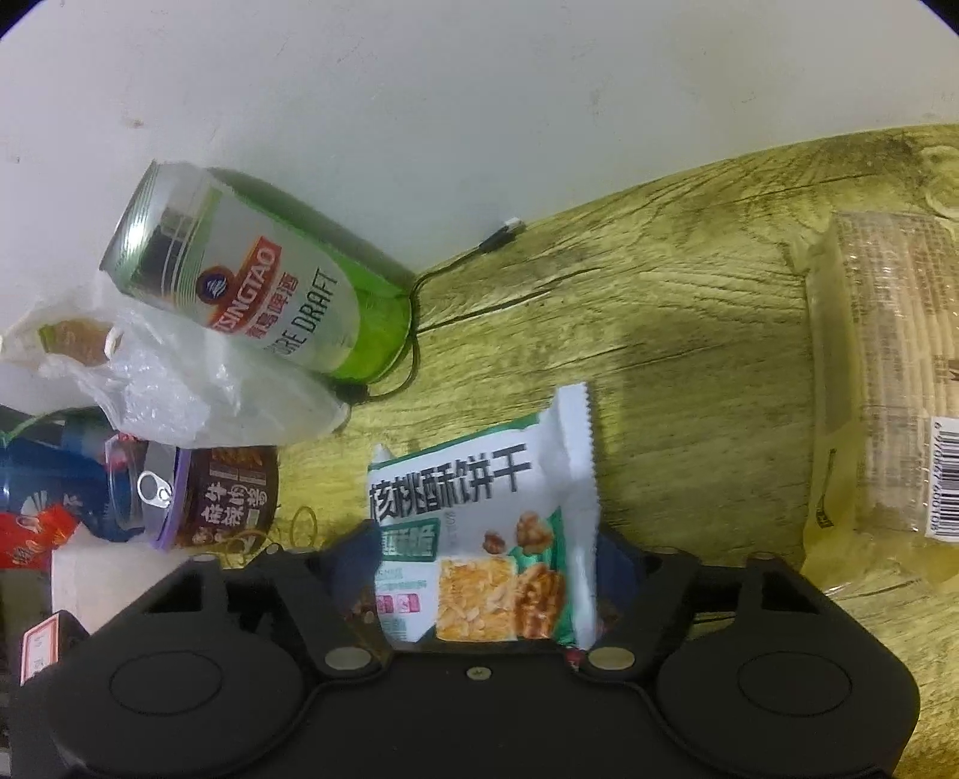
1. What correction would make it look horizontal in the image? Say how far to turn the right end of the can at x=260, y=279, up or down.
turn it up by 27°
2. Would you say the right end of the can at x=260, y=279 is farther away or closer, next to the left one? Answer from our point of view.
farther away
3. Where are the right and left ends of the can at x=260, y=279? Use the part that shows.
x=400, y=352 and x=123, y=211
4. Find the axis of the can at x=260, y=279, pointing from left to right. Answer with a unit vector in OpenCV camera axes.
(0.58, 0.32, 0.75)
